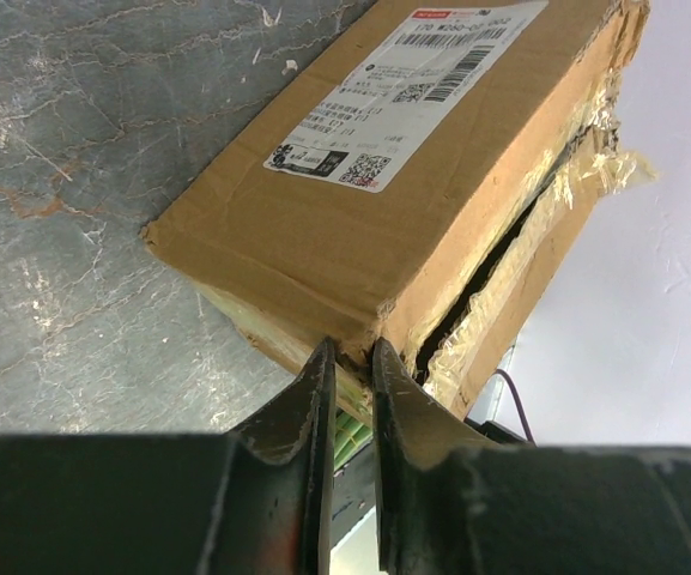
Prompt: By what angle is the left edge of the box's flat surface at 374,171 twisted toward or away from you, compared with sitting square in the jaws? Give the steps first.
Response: Normal (right, down, forward): (-0.35, -0.58, -0.74)
Line between the fingertips: (1.00, -0.01, -0.03)
Result: 19° away from me

